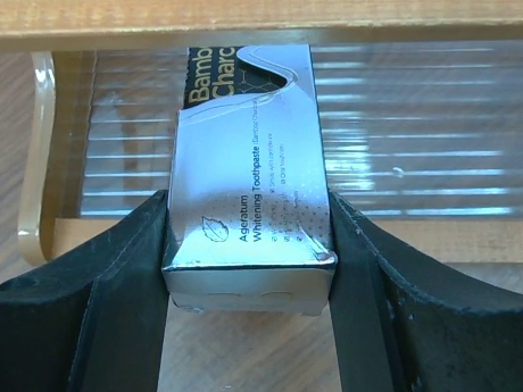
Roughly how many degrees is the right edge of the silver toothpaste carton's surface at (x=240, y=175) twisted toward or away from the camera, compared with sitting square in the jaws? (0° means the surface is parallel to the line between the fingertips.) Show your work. Normal (right, down, forward): [0.03, -0.43, -0.90]
Line between the fingertips: [1.00, 0.00, 0.02]
Result: 1 degree away from the camera
